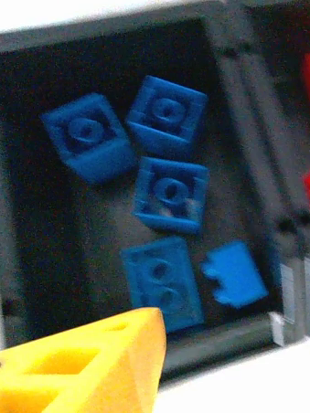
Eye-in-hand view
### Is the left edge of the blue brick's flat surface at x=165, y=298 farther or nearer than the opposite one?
farther

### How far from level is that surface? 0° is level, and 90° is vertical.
5 degrees

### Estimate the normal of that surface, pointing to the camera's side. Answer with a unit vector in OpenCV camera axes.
x=-0.24, y=-0.24, z=-0.94

